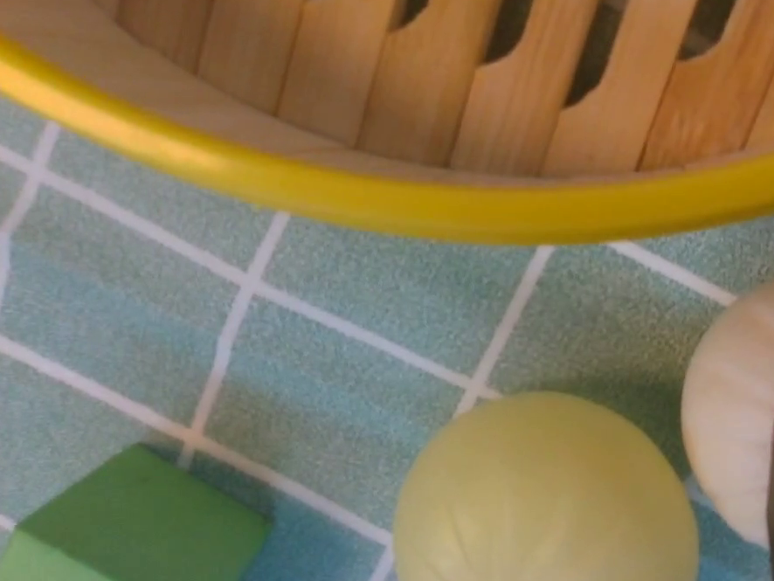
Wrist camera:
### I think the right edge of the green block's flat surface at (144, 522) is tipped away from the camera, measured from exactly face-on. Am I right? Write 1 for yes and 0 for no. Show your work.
Normal (right, down, forward): (0.42, -0.82, -0.39)
Result: 1

